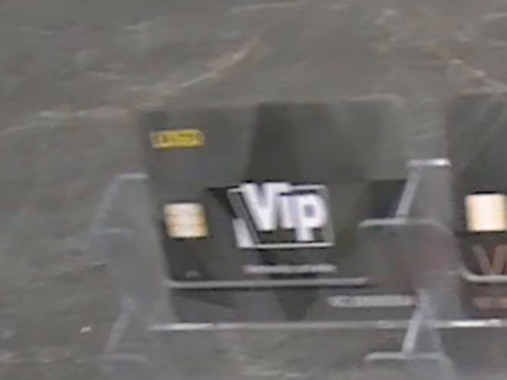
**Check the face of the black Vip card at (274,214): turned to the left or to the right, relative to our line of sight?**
To the left.

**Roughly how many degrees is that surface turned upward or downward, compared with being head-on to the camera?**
0 degrees.

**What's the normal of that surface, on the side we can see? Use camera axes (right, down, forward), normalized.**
(-0.55, -0.01, -0.84)

